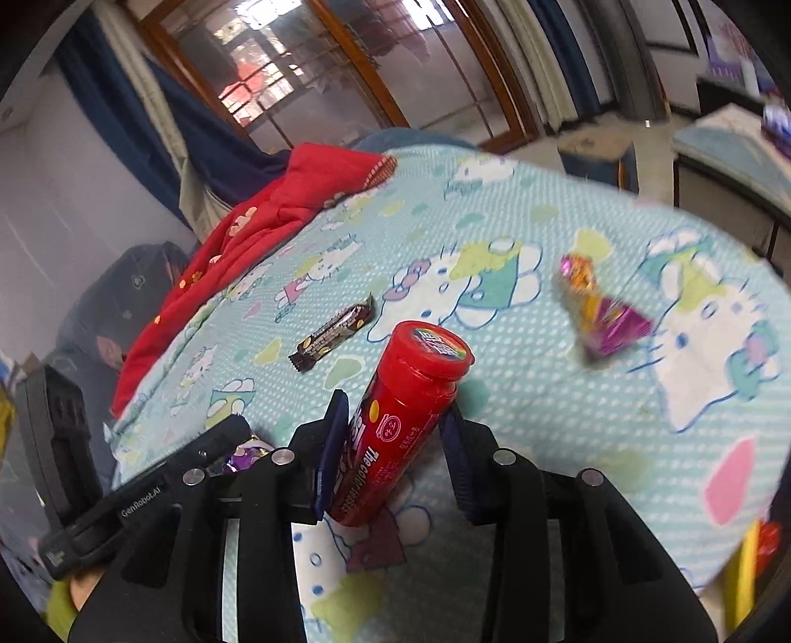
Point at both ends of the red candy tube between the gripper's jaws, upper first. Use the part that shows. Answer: column 444, row 328 and column 339, row 525
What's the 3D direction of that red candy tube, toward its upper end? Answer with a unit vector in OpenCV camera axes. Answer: (0.39, -0.89, -0.26)
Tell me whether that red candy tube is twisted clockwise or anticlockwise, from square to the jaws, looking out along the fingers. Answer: Clockwise.
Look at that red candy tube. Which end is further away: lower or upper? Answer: The lower end.
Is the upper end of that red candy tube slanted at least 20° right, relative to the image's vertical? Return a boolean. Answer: True
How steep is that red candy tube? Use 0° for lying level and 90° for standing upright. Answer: 32°.
